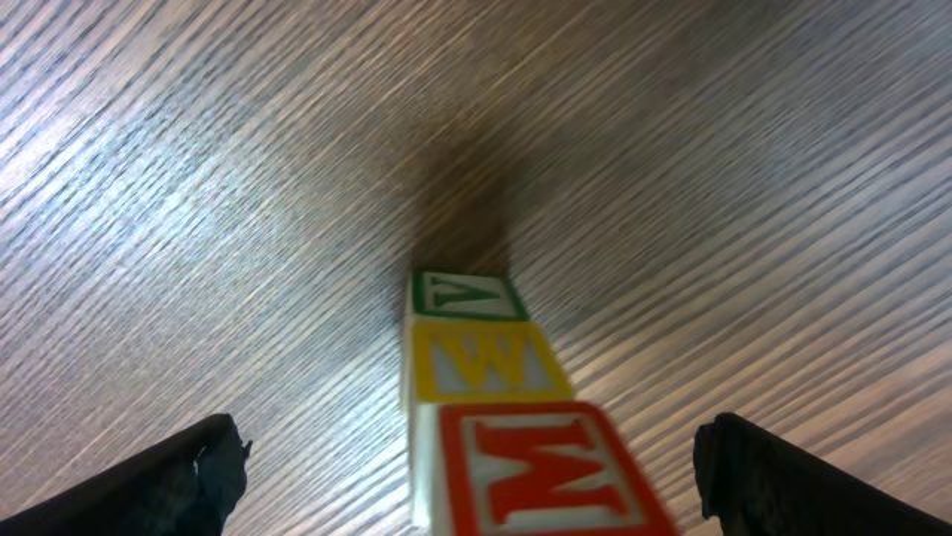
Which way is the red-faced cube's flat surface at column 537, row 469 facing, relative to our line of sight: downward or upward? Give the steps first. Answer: Normal (right, down, forward): (0.05, -0.92, -0.38)
Result: Up.
